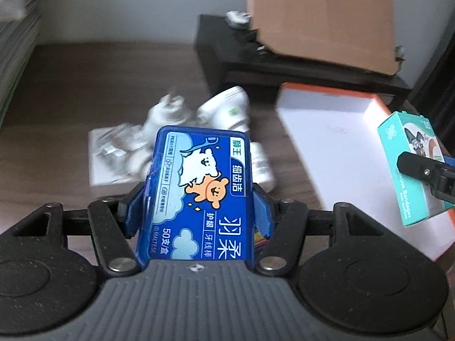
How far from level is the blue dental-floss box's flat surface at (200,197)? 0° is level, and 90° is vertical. 10 degrees
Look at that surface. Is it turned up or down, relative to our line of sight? Up
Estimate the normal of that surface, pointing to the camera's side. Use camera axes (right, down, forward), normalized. (0.15, -0.48, -0.86)
